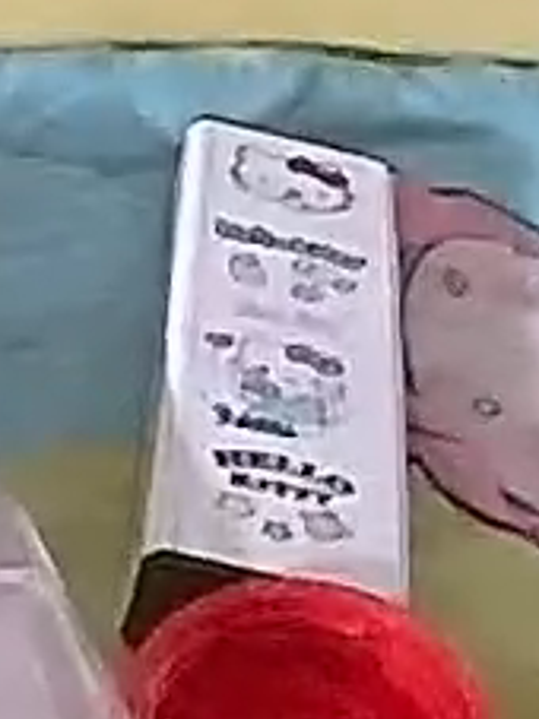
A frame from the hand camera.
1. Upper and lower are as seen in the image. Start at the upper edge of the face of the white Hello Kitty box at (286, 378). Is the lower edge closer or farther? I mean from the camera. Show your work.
Normal (right, down, forward): (0.25, -0.77, -0.59)
Result: Closer.
